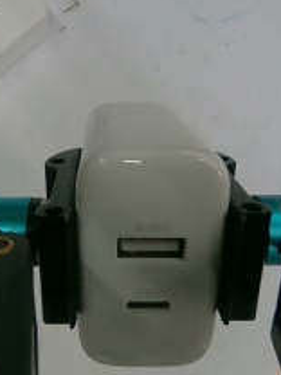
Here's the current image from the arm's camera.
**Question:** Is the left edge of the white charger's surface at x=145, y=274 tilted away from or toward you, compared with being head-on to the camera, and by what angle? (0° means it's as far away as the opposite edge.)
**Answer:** toward by 8 degrees

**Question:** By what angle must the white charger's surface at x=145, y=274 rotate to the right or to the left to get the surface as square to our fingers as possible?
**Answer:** 0 degrees

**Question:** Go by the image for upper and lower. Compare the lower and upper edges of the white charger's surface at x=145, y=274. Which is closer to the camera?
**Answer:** upper

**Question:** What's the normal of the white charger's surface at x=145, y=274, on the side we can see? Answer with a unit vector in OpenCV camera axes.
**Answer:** [0.11, 0.37, -0.92]

